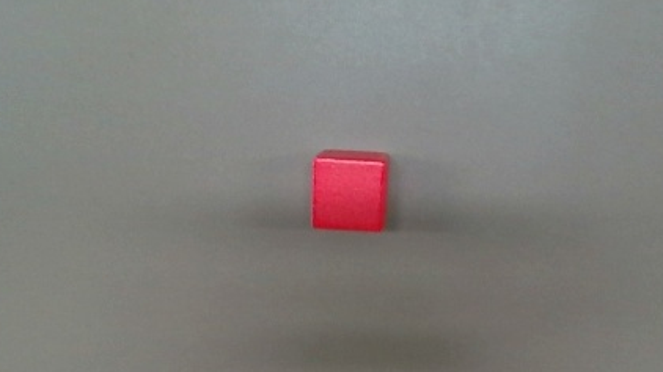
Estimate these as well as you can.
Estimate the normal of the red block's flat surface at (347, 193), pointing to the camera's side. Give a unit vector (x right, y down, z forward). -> (-0.13, 0.17, -0.98)
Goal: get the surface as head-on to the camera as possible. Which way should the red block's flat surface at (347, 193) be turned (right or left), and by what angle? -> Turn it 6° right.
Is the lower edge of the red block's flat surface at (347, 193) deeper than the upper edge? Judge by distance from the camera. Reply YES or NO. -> YES
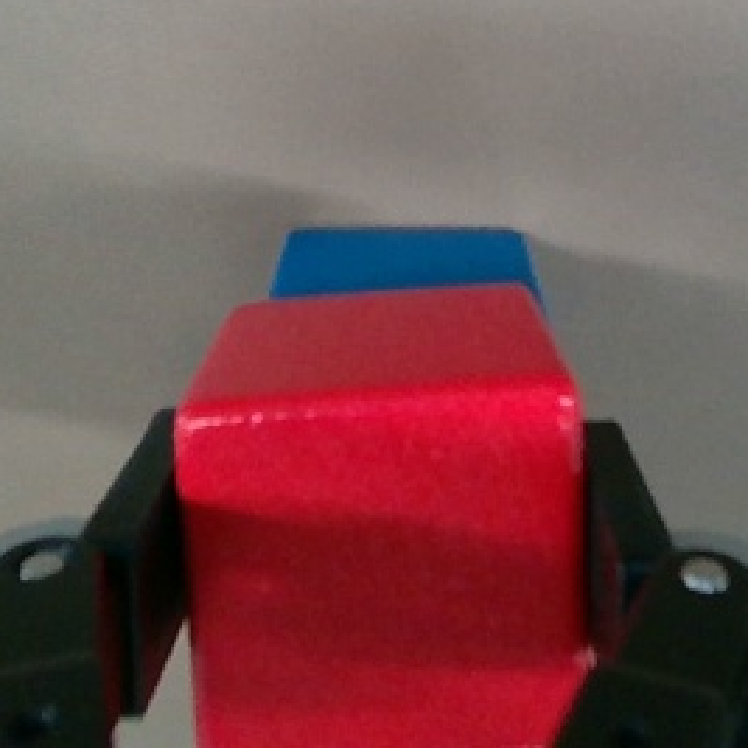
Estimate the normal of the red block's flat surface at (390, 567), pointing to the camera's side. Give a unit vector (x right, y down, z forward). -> (-0.04, 0.33, -0.94)
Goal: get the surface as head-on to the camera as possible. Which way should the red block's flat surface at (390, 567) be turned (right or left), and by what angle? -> Turn it 1° right.
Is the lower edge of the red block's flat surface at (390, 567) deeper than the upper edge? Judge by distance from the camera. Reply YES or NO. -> YES
